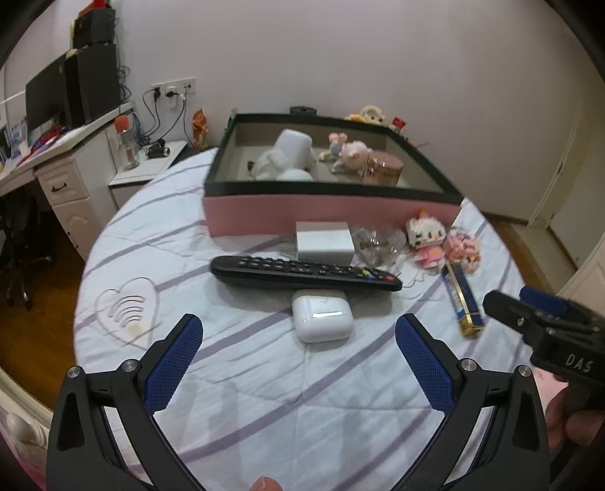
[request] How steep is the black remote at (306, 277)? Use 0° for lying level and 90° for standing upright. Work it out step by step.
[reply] Ends: left (209, 270); right (402, 280)
Axis, right to left (right, down, forward): x=-0.99, y=-0.06, z=-0.10
Up: x=0.11, y=-0.69, z=-0.71
Result: 0°
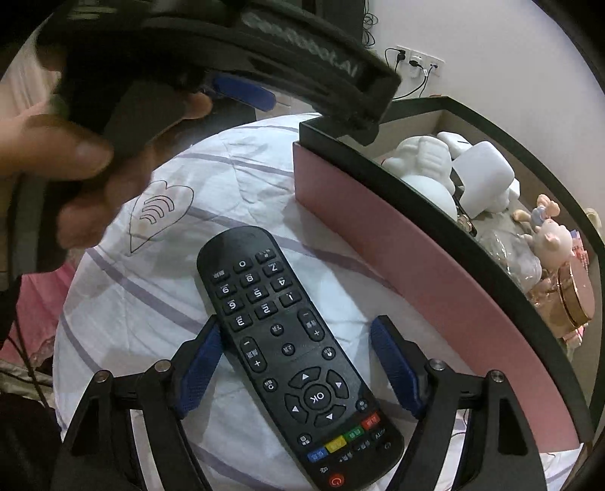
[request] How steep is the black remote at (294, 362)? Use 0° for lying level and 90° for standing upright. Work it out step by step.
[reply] Ends: lower (379, 478); upper (221, 233)
Axis, upper to lower (right, down, forward): x=0.53, y=0.71, z=-0.46
Up: x=0.02, y=-0.57, z=-0.82
Result: 1°
